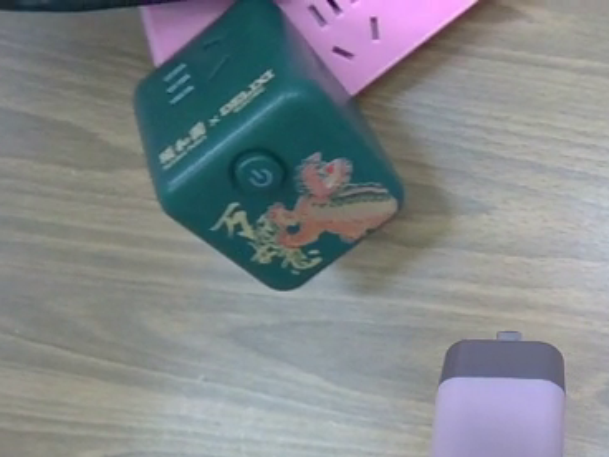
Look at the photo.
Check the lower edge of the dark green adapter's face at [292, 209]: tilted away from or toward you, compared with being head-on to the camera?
Away.
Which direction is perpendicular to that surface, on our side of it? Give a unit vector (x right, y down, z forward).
x=0.17, y=0.59, z=-0.79
